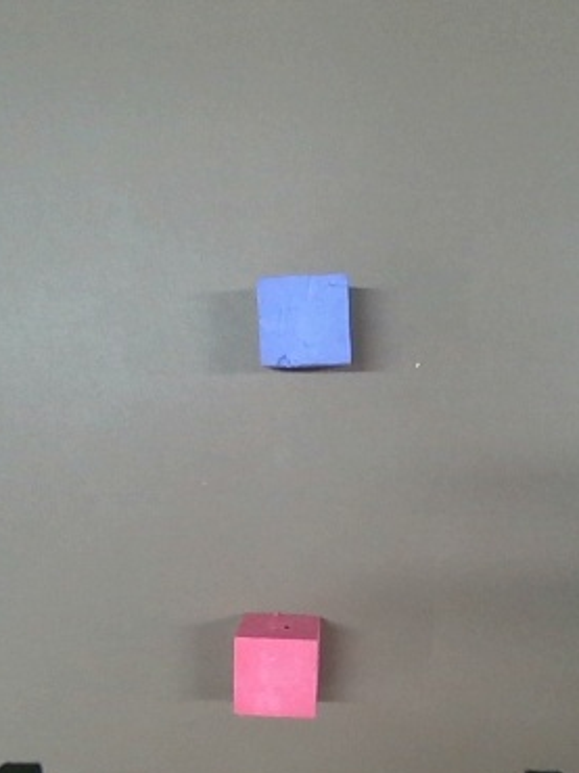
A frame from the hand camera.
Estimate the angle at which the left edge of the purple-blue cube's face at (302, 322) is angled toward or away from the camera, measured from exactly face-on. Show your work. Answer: Normal (right, down, forward): [-0.06, 0.02, -1.00]
Result: Away by 3°.
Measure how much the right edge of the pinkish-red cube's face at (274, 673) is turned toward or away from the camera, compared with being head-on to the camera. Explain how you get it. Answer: Normal (right, down, forward): [-0.09, 0.00, -1.00]
Result: Toward by 6°.
